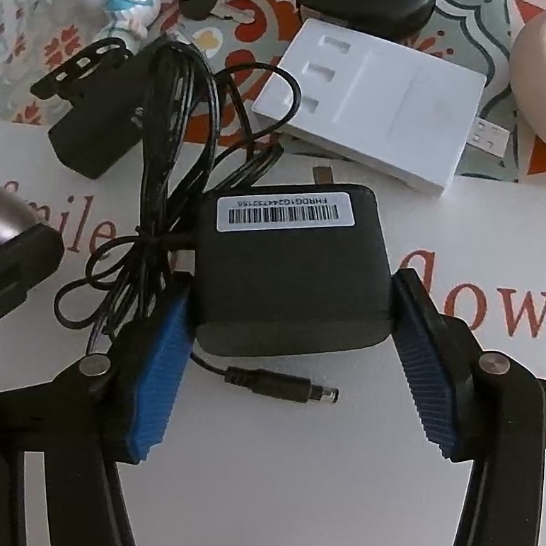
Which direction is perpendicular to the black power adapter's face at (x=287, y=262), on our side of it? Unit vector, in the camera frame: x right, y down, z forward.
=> x=-0.05, y=-0.33, z=-0.94
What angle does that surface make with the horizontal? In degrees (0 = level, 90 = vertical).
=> 13°
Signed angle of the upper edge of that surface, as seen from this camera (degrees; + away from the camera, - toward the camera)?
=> 21
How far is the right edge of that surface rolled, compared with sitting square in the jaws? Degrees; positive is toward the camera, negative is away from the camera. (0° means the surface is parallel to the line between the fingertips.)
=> 1
